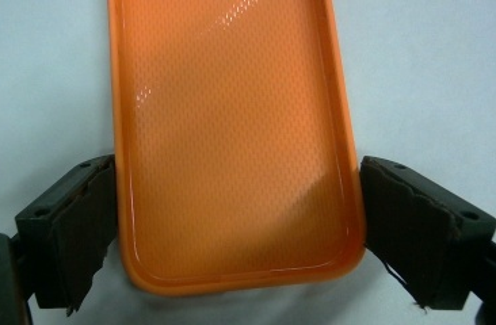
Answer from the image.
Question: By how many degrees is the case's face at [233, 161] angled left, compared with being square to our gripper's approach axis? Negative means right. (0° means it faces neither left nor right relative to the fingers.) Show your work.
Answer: Normal (right, down, forward): (0.11, -0.13, -0.99)
Fingers: (-0.12, -0.30, 0.95)
Result: 1

